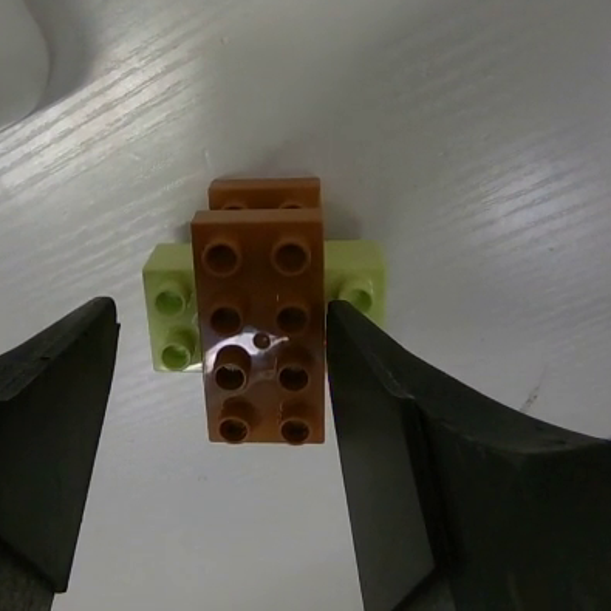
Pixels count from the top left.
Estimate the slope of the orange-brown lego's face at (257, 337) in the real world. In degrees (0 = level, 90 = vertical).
0 degrees
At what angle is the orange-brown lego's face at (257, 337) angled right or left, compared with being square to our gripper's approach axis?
5 degrees left
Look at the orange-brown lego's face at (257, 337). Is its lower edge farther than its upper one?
yes
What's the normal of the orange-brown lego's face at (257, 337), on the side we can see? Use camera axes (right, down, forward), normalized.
(0.02, 0.46, -0.89)
